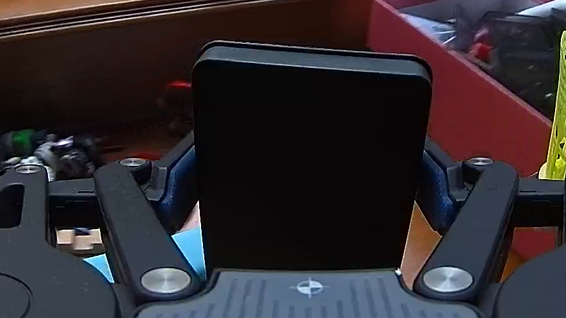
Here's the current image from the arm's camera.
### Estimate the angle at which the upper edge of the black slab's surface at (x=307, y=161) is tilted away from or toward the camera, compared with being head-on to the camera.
24 degrees toward the camera

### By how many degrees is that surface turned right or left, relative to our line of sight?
2 degrees left

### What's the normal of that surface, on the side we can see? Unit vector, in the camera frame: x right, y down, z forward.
(-0.08, 0.40, -0.91)

